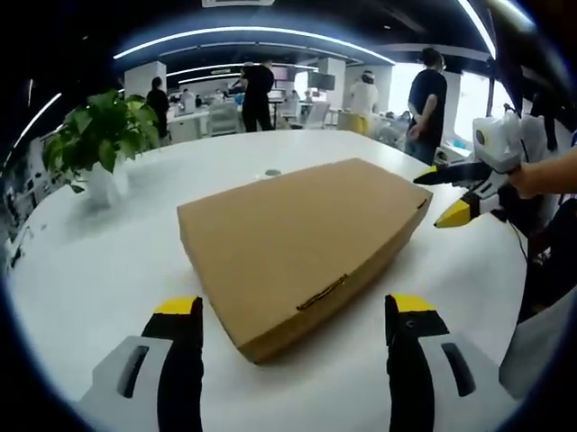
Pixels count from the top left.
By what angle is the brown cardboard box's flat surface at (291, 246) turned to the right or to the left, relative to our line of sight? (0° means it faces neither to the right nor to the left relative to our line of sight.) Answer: Right by 3 degrees.
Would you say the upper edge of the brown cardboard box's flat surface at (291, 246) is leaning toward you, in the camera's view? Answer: No.
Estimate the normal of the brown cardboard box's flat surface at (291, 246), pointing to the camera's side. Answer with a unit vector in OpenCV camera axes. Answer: (0.03, -0.80, -0.60)
